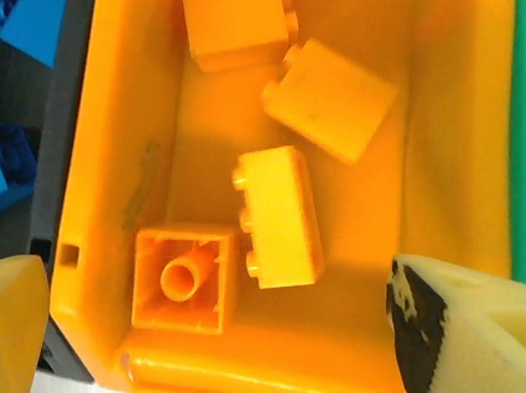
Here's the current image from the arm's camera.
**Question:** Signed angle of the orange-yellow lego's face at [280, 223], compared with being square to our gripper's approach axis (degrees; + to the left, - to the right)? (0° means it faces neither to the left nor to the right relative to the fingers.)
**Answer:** 8

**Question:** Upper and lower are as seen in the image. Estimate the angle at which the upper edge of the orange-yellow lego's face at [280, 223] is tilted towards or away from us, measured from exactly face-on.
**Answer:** 5 deg towards

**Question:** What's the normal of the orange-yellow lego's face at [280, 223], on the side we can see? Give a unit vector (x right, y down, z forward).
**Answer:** (-0.01, 0.04, -1.00)

